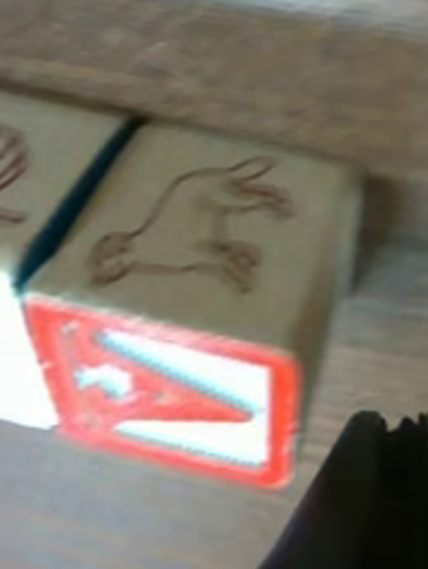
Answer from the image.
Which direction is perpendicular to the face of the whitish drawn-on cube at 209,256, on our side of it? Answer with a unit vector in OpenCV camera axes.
(-0.03, -0.58, -0.82)

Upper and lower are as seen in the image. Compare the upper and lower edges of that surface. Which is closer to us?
Lower.

